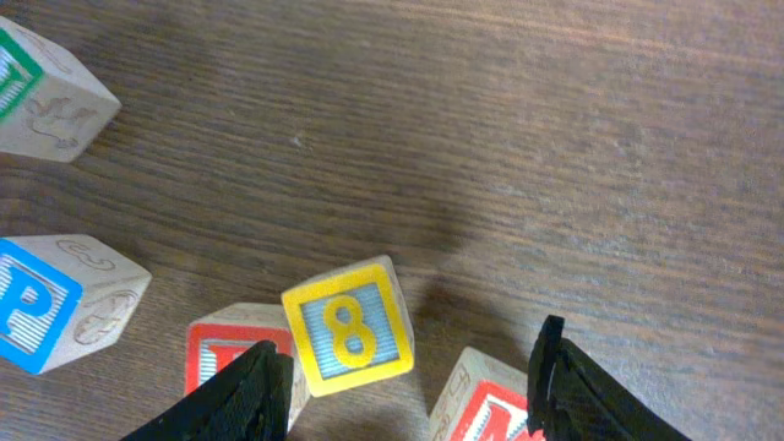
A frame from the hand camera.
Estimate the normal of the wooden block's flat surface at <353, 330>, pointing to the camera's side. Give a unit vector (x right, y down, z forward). [-0.05, 0.00, -1.00]
